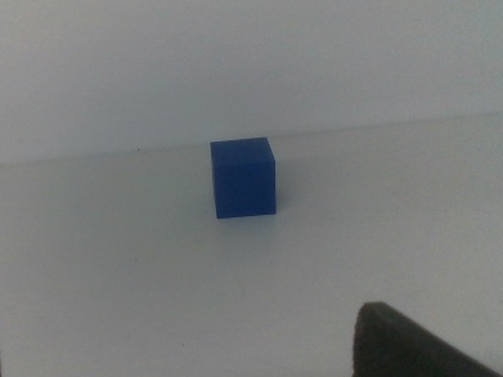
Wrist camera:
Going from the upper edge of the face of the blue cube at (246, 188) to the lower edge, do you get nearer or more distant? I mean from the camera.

More distant.

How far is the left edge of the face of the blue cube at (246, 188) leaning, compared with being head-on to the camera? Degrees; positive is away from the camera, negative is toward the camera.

-5

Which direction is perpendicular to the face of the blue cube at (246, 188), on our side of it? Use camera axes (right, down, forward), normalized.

x=0.07, y=0.60, z=-0.79

